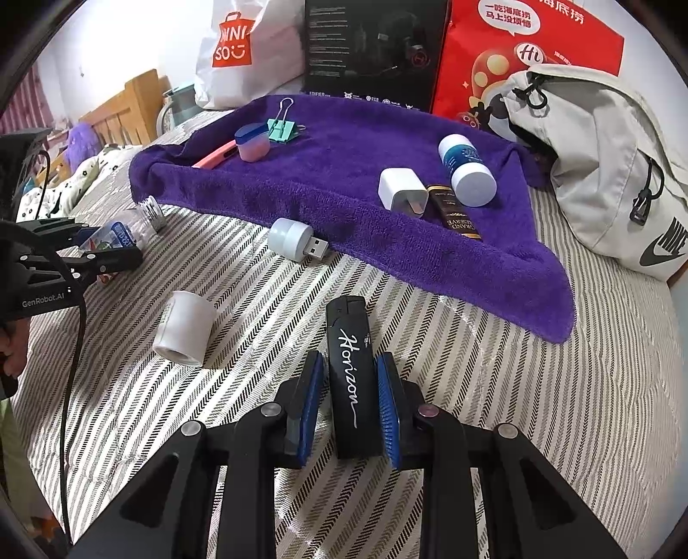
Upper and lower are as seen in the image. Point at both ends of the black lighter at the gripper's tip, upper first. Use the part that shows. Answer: <347, 295> and <359, 458>
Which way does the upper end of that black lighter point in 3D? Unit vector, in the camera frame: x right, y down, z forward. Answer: [-0.05, -0.81, 0.58]
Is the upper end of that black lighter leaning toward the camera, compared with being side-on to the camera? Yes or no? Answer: no
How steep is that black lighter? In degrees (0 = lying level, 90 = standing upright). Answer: 1°
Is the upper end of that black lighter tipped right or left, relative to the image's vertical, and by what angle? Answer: 4° left
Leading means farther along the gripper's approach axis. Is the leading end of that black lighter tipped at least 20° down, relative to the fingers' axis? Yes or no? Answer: no
